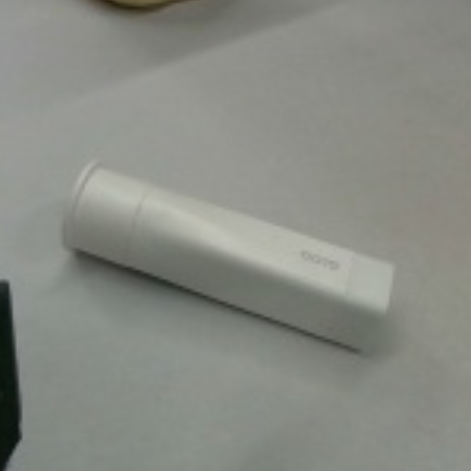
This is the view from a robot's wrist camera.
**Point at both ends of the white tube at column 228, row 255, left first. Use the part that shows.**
column 71, row 201 and column 386, row 310

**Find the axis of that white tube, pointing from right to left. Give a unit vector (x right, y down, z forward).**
[-0.94, -0.32, 0.05]

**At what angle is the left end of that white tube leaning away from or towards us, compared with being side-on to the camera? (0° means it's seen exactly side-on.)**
away from us by 3 deg

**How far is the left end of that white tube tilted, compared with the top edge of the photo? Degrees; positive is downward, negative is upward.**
-19

